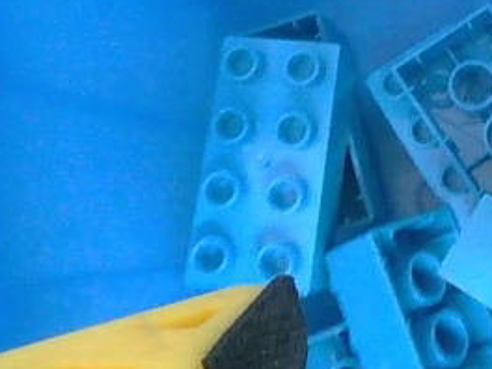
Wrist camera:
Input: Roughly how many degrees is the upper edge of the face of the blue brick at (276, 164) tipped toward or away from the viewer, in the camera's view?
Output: Away from the viewer by 5°
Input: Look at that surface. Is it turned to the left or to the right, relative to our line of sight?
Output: To the left
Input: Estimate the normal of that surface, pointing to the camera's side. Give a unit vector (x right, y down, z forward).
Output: (-0.39, -0.06, -0.92)
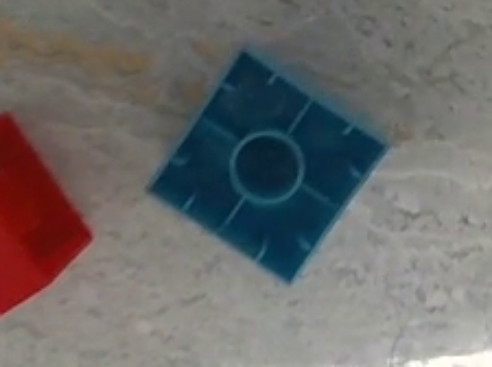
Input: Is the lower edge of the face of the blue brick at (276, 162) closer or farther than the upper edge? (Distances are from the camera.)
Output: Farther
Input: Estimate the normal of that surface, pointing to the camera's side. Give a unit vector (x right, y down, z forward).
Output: (-0.11, 0.21, -0.97)
